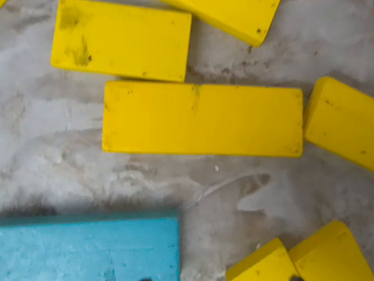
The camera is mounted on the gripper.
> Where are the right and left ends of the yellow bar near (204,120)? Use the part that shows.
(302,126) and (103,115)
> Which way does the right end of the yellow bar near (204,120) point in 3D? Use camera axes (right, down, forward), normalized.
x=1.00, y=0.05, z=0.00
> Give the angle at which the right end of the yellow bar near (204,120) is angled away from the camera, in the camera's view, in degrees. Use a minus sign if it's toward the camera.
3
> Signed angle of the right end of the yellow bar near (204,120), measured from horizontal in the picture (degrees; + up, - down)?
-3
